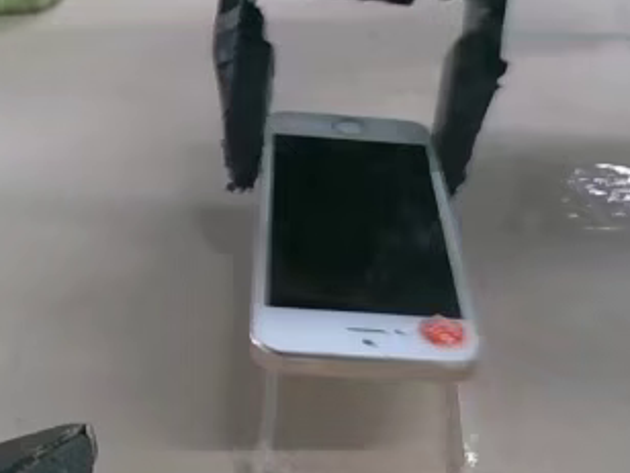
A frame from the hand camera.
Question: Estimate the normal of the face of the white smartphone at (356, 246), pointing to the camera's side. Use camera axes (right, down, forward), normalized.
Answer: (0.06, -0.79, -0.61)

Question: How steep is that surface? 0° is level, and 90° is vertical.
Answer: 4 deg

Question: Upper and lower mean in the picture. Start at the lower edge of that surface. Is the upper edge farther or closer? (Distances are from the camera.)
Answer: farther

